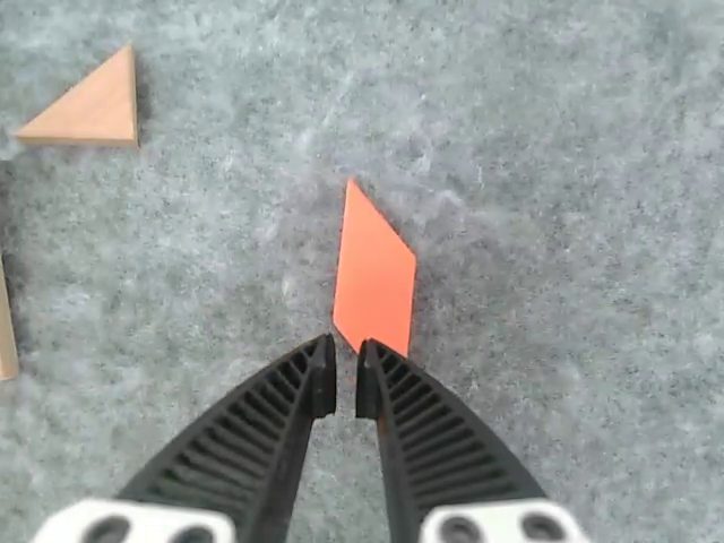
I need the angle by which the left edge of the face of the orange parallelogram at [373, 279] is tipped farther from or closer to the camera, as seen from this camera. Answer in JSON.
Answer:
{"direction": "closer", "degrees": 3}
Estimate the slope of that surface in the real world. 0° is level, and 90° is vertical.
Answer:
3 deg
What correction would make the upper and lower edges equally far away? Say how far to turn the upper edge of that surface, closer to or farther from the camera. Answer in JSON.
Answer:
{"turn": "closer", "degrees": 7}
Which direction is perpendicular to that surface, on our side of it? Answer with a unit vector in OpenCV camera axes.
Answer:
(0.03, -0.13, -0.99)
